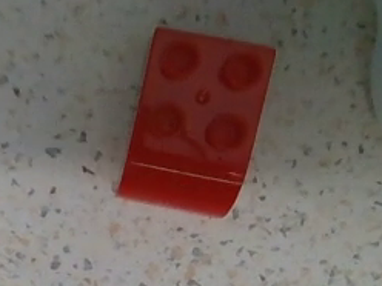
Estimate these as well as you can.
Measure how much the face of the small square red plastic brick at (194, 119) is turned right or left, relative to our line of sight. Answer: 9 degrees right.
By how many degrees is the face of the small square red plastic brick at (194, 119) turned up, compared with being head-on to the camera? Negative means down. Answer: 4
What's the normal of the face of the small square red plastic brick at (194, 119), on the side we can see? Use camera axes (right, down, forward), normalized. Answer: (0.15, -0.03, -0.99)
